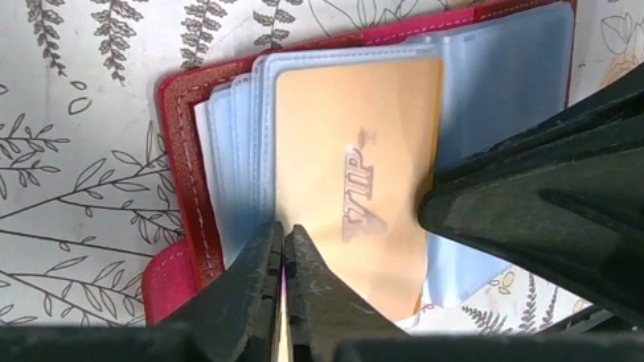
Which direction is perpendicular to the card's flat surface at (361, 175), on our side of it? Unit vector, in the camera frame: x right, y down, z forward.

(0.55, 0.31, -0.77)

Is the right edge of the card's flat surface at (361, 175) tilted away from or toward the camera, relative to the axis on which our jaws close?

Away from the camera.

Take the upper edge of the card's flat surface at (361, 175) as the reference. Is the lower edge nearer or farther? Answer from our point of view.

Farther.

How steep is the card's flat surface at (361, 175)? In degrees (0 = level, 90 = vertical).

3°.

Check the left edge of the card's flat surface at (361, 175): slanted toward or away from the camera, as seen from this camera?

Toward the camera.

